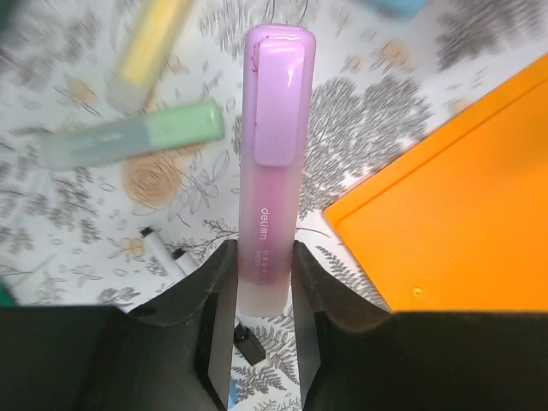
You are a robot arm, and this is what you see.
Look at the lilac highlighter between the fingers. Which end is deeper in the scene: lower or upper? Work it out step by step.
Ends: upper 280,24; lower 262,316
Axis, lower to upper (right, down, forward): x=0.06, y=-0.91, z=-0.42
Result: Lower
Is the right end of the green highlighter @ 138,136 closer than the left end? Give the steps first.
Ends: right 223,118; left 39,158
Axis, left to right (right, down, forward): x=0.98, y=-0.17, z=-0.10
Result: Yep
